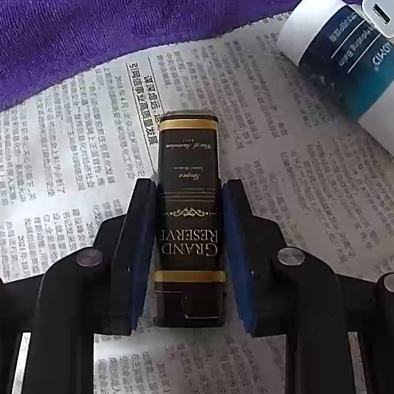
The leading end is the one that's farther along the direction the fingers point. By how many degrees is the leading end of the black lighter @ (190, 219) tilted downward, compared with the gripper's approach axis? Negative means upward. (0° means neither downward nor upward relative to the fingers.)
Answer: -45
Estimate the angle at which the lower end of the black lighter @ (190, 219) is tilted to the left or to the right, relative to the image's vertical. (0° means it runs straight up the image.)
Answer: 1° right
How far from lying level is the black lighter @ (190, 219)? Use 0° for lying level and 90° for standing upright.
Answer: 1°
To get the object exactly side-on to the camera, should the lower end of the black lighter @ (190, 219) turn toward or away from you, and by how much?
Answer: turn it 11° away from me
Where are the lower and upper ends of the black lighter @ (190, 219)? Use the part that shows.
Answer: (191, 327) and (188, 111)
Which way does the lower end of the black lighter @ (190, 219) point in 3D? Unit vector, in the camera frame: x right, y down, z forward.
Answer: x=0.02, y=0.97, z=-0.24
